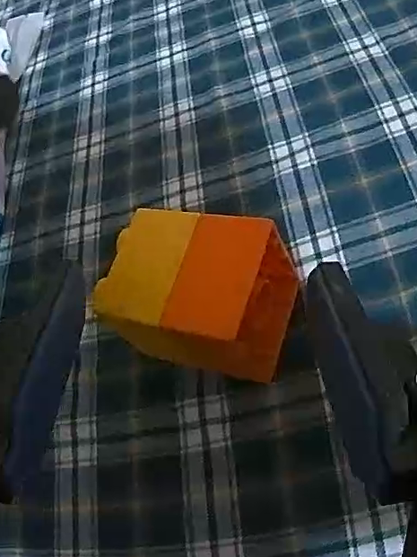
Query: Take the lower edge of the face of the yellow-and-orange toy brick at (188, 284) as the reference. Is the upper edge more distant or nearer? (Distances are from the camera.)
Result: More distant
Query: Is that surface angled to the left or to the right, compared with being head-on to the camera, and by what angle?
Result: 8 deg left
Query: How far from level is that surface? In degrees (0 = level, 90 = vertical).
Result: 15 deg
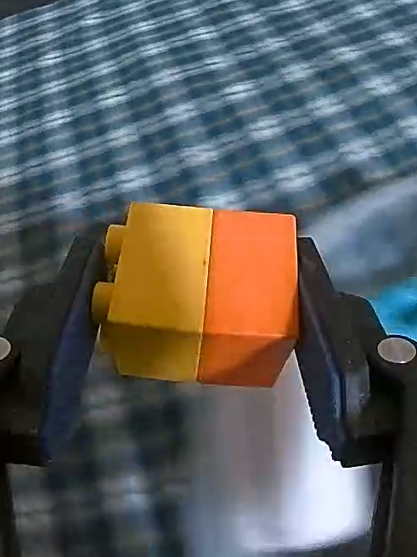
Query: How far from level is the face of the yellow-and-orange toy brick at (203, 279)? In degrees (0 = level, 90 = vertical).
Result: 12 deg
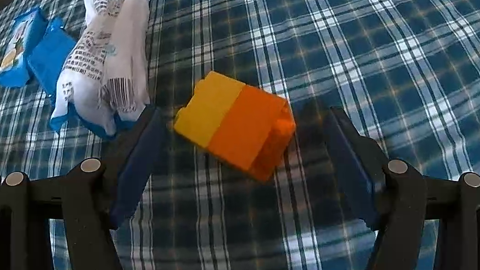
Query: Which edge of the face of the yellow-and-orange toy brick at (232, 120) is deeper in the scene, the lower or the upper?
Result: Upper
